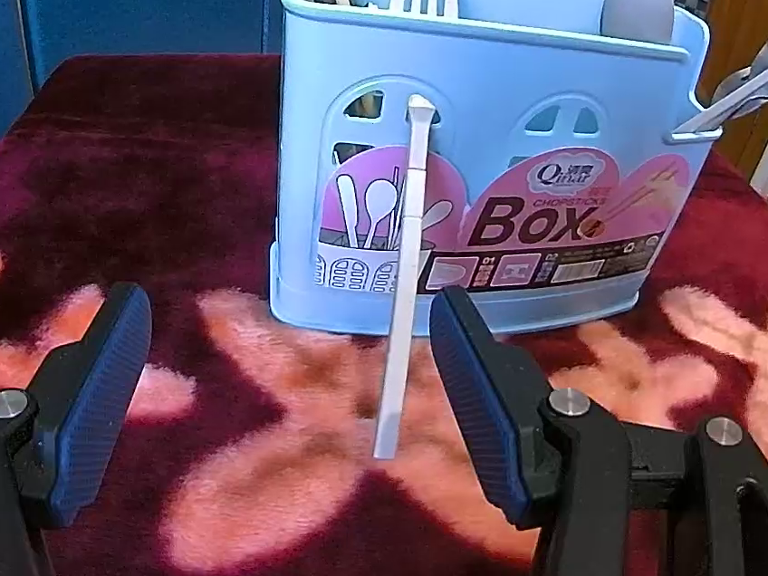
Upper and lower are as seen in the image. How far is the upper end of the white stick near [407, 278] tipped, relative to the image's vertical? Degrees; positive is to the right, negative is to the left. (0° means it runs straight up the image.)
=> 6
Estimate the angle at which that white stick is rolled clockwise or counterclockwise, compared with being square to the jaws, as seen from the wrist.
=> 9 degrees CW
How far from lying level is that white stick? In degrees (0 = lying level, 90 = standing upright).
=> 42 degrees
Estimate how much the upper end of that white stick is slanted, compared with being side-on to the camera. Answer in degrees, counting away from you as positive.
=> 6
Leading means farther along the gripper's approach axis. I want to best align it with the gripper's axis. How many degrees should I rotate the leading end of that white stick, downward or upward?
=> turn it 57 degrees down
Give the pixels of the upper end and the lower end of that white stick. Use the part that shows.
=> [421, 94] and [383, 459]
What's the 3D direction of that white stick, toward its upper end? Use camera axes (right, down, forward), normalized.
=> x=0.10, y=-0.99, z=0.08
